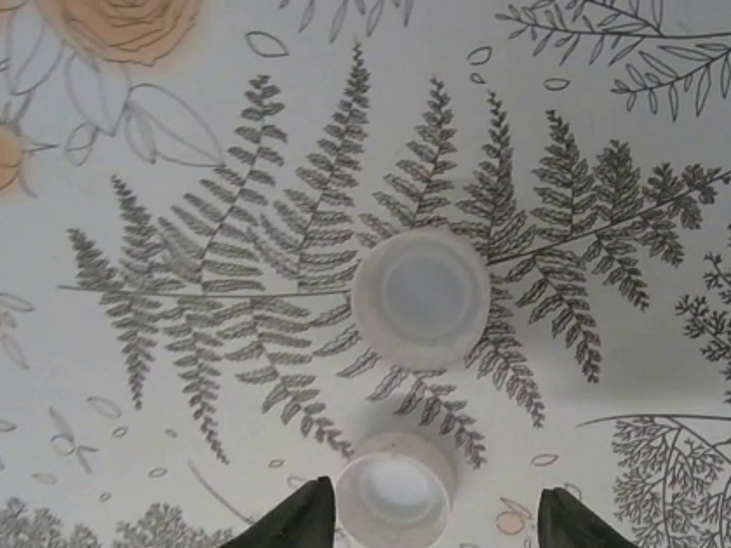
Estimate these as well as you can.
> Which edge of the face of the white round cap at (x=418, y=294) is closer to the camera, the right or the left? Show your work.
Normal (right, down, forward): (-0.21, 0.19, -0.96)
Result: right
